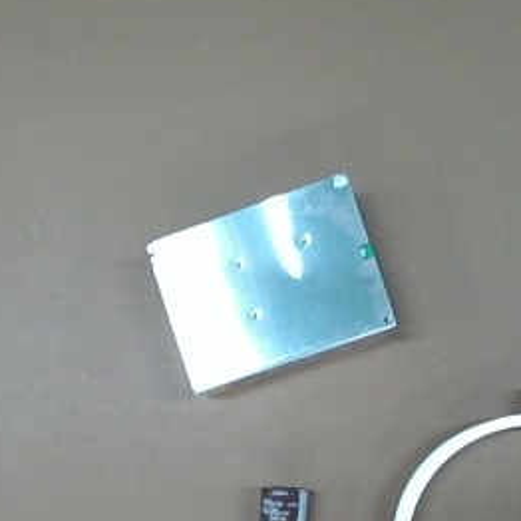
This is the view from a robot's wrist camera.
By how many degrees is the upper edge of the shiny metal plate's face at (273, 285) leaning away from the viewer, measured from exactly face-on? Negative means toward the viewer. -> 10
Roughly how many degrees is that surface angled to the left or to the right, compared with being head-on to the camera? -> 3° left
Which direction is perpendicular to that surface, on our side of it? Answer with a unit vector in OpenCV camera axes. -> [-0.08, -0.20, -0.98]
